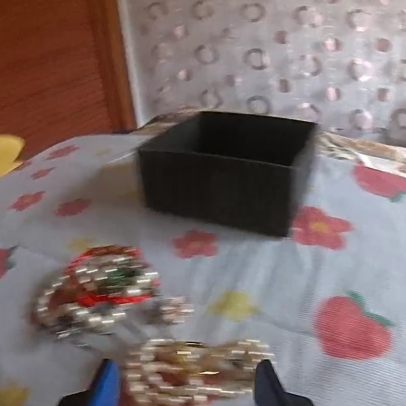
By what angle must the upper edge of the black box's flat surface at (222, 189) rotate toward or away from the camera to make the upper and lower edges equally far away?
Turn it away from the camera by 29 degrees
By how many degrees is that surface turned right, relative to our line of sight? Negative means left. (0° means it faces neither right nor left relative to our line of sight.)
-25
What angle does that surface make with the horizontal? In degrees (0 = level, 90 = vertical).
89 degrees
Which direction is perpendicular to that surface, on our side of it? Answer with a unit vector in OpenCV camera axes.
x=-0.42, y=0.48, z=-0.77
